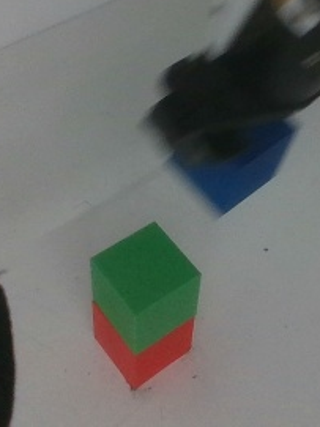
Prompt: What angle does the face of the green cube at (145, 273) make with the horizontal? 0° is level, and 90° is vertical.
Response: 2°.

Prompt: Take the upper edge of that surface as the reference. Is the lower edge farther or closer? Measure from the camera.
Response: Closer.

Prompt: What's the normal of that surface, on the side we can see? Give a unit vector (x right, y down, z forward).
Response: (-0.04, -0.60, -0.80)

